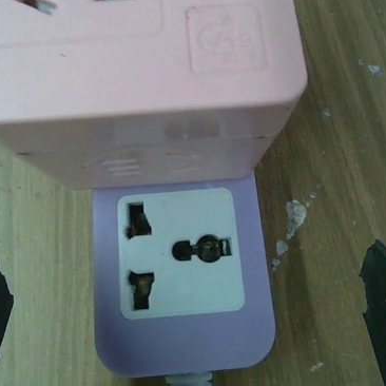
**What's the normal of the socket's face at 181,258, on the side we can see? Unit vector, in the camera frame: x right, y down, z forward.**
x=0.01, y=-0.19, z=-0.98

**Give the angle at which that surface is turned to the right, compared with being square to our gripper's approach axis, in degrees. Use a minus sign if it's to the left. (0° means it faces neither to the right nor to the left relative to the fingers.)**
0

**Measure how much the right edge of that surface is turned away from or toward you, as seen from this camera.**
Toward by 1°.

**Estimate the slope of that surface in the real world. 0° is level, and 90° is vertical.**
0°.

